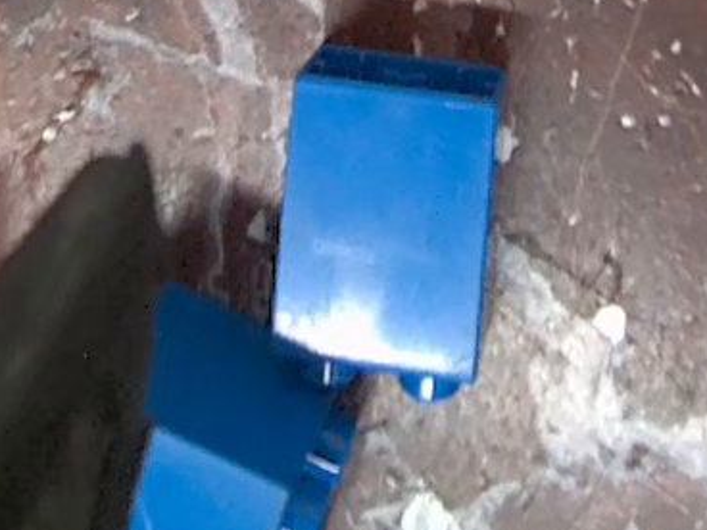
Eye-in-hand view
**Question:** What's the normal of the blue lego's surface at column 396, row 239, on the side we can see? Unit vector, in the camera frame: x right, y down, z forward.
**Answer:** [-0.23, 0.39, -0.89]

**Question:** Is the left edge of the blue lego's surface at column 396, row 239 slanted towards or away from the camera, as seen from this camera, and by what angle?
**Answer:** 13 deg away from the camera

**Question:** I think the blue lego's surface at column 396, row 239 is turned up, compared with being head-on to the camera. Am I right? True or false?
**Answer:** false

